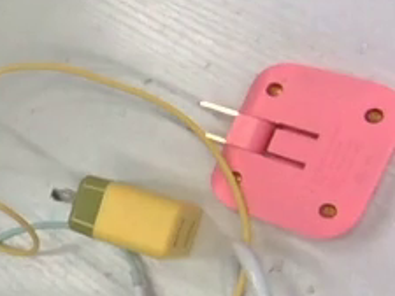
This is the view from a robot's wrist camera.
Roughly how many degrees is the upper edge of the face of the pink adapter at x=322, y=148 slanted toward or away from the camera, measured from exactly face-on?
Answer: Away from the camera by 7 degrees.
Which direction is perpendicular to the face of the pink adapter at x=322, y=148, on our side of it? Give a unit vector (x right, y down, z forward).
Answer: x=-0.23, y=-0.13, z=-0.97
